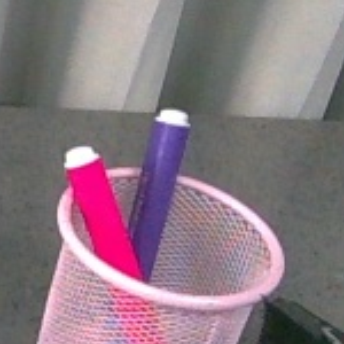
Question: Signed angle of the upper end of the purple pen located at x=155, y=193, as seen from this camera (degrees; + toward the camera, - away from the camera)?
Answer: 30

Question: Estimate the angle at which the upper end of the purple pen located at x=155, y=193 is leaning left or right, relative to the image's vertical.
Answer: right by 12 degrees

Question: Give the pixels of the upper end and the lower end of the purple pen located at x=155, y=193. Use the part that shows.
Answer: x=173, y=109 and x=136, y=277

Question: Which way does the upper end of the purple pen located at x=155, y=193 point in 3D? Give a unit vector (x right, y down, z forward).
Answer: (0.19, -0.86, -0.47)

